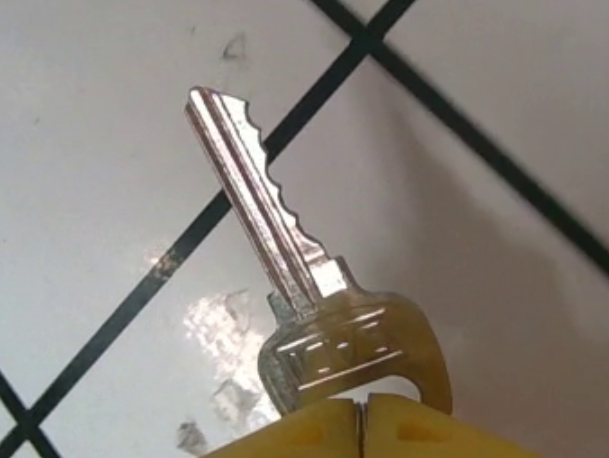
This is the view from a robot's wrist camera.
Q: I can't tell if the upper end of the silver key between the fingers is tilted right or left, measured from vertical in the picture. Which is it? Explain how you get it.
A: Ends: upper x=201, y=84; lower x=317, y=312
Result: Left
